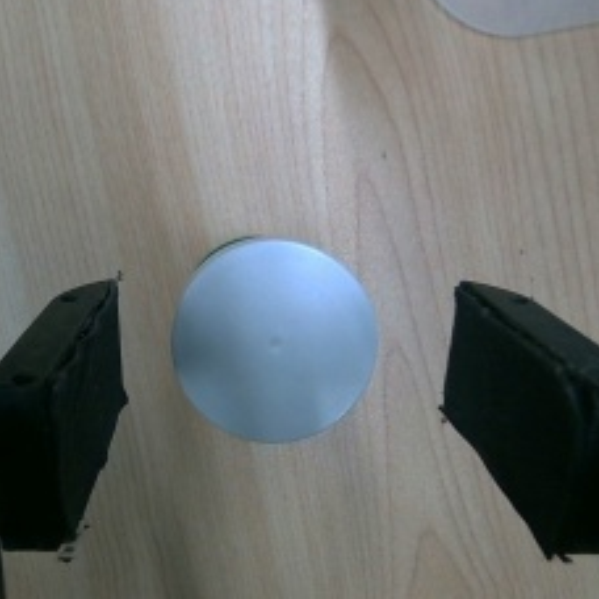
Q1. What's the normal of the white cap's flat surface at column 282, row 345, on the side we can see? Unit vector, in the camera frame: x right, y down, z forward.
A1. x=0.13, y=0.17, z=-0.98

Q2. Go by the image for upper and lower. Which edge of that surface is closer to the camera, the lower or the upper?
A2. upper

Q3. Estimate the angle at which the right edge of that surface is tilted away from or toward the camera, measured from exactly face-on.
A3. away by 6°

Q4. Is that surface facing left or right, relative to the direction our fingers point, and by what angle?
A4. right by 1°

